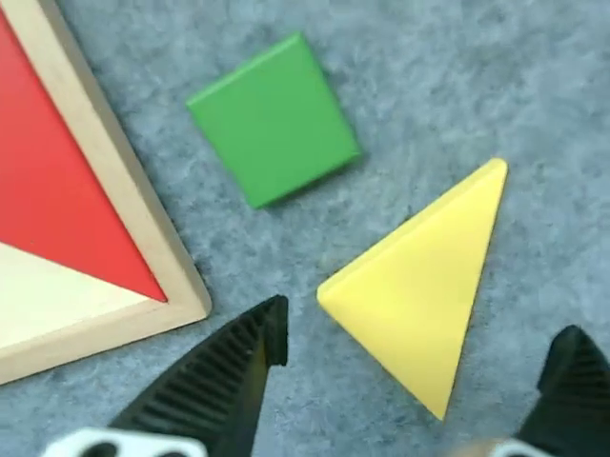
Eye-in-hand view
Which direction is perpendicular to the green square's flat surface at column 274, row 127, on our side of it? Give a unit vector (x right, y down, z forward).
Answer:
[-0.05, 0.40, -0.92]
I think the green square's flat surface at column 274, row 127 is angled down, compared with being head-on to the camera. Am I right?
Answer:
Yes
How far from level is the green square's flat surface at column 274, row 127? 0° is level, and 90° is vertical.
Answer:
0°
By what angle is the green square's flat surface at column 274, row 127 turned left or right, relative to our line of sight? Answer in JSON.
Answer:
{"direction": "left", "degrees": 7}
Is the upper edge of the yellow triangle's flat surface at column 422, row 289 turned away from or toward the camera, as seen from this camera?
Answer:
Toward
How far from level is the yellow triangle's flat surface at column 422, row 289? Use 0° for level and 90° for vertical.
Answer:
3°
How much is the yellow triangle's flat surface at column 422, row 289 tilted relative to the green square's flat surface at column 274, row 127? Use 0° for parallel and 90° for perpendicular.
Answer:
3°
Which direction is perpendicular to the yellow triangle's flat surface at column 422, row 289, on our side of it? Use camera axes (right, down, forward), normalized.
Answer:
[0.00, 0.37, -0.93]
